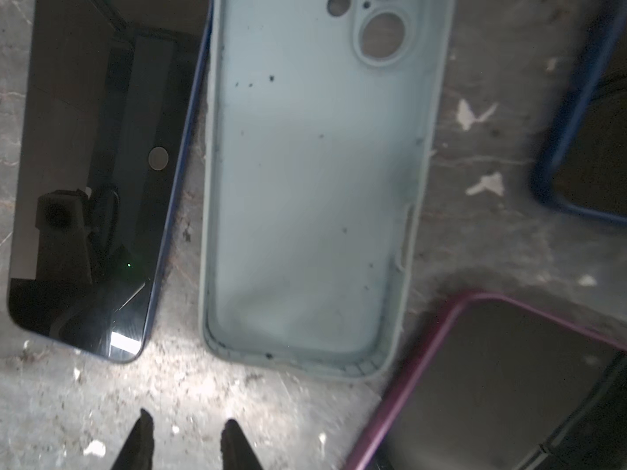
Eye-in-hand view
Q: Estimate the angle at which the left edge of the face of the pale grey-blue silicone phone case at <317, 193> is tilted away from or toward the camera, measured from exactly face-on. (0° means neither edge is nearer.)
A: toward the camera by 13°
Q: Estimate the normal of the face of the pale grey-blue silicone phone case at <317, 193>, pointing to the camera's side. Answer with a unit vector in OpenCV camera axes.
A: (0.21, 0.06, -0.98)
